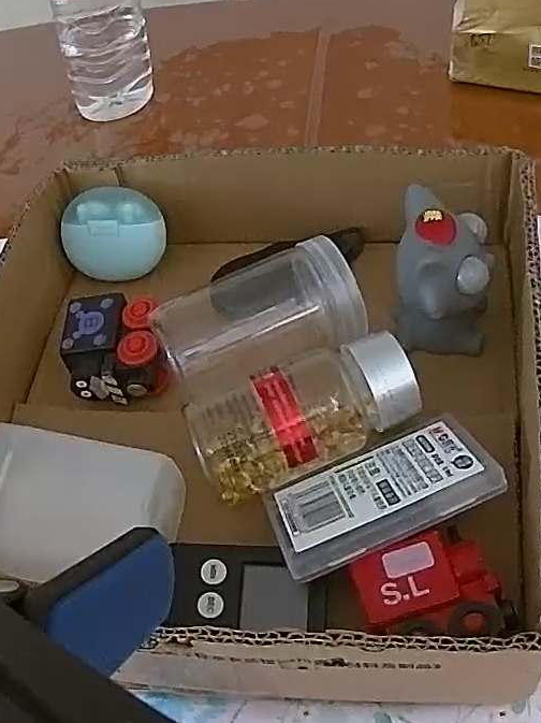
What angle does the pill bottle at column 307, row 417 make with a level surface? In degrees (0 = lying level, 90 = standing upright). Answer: 2 deg
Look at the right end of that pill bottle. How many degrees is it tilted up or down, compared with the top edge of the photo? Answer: up by 26 deg
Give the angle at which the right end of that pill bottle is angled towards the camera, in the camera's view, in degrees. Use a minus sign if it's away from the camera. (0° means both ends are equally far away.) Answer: -7
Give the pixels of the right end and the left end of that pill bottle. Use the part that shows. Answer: column 411, row 366 and column 203, row 468
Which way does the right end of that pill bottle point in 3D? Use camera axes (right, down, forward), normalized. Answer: [0.90, -0.42, 0.11]
